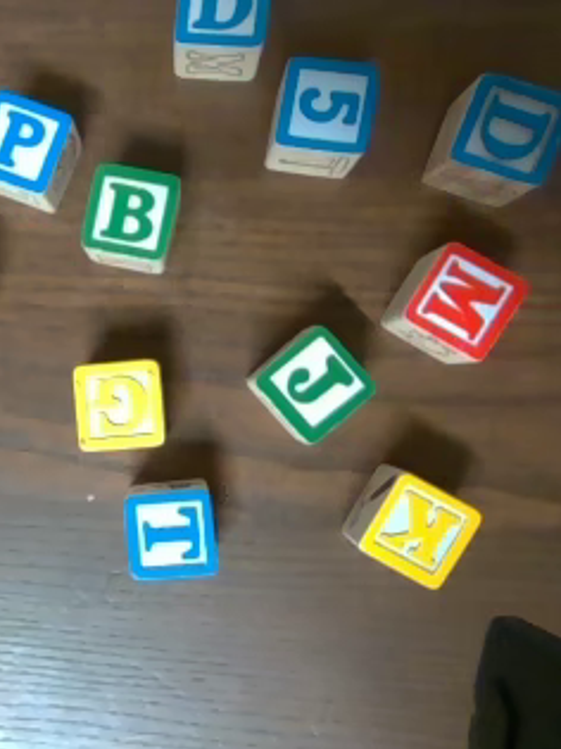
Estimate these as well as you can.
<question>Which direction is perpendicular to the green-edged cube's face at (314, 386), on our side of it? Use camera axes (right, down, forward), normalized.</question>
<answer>x=0.11, y=-0.01, z=-0.99</answer>
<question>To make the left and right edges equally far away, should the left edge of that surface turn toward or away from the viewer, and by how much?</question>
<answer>Turn it away from the viewer by 9°.</answer>
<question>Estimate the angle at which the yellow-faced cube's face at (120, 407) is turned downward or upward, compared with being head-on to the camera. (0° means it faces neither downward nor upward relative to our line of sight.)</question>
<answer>Down by 2°.</answer>
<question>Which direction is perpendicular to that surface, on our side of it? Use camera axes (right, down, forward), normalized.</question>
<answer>x=0.13, y=0.00, z=-0.99</answer>
